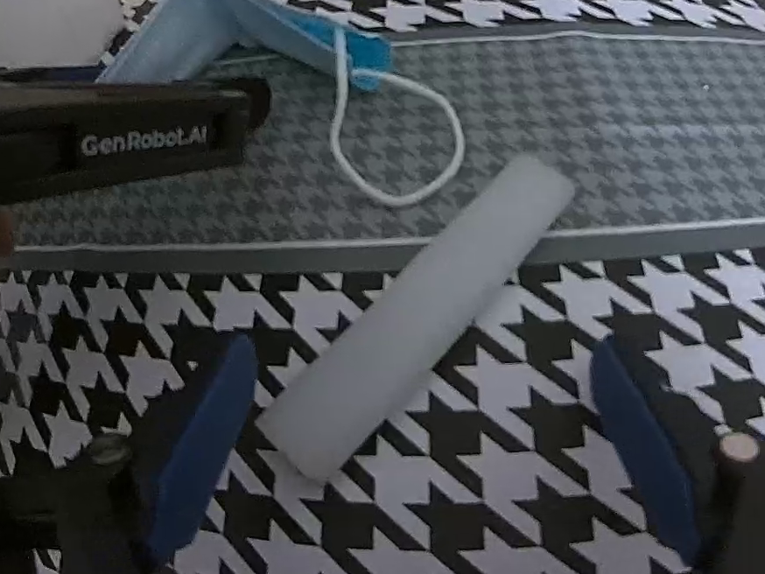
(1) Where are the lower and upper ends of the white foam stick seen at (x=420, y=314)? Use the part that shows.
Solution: (x=287, y=459) and (x=549, y=163)
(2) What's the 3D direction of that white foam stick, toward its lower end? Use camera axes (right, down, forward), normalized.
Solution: [-0.65, 0.69, -0.30]
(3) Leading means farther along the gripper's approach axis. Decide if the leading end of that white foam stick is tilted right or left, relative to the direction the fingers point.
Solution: right
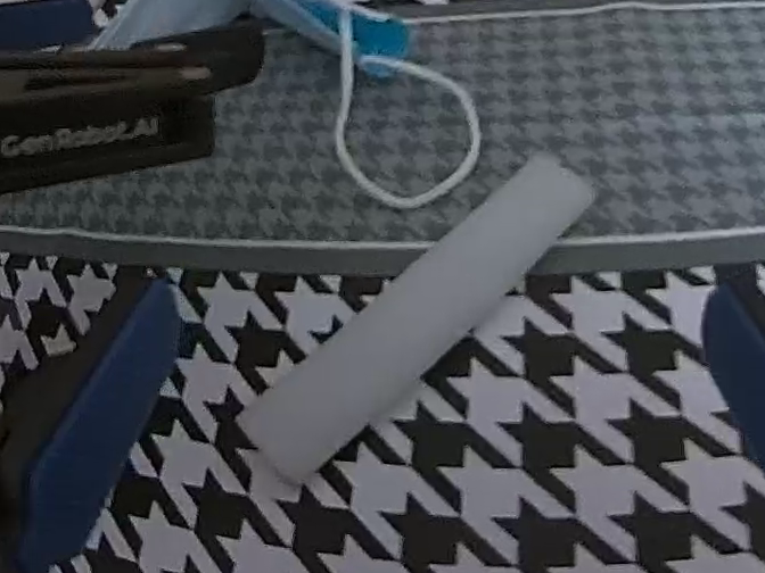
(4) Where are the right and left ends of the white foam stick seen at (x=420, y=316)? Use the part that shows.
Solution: (x=571, y=168) and (x=262, y=455)
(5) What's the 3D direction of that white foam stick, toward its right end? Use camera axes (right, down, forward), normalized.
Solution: [0.72, -0.65, 0.25]
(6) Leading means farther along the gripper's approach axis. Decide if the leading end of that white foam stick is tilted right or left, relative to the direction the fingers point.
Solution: right
